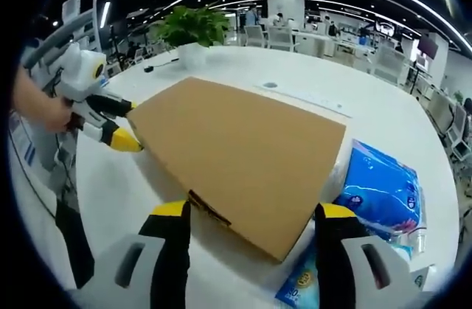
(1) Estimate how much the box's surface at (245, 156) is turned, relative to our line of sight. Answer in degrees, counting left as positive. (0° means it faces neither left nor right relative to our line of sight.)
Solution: 6
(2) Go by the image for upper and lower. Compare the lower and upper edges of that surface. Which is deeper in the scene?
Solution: The upper edge.
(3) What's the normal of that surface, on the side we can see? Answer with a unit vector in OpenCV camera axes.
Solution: x=-0.13, y=-0.63, z=-0.76
